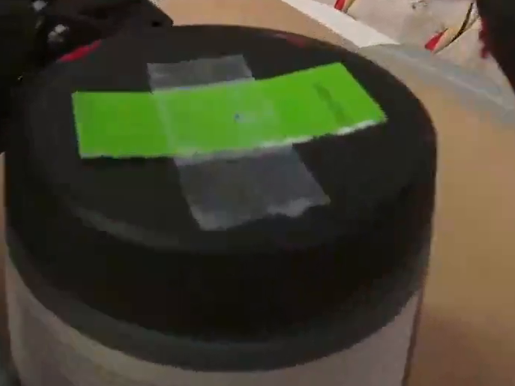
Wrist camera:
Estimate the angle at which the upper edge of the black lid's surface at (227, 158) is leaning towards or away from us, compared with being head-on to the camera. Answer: away by 56 deg
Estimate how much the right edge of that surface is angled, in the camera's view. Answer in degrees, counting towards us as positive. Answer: -5
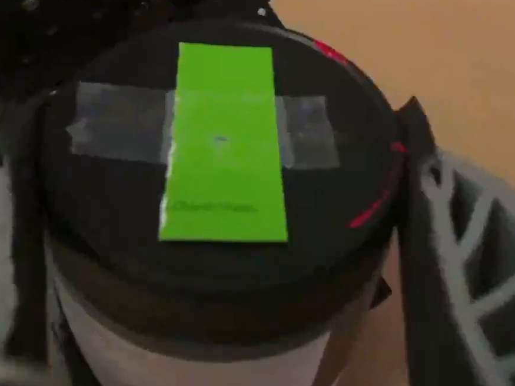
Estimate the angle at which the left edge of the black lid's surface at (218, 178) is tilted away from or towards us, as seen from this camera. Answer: towards by 4 deg
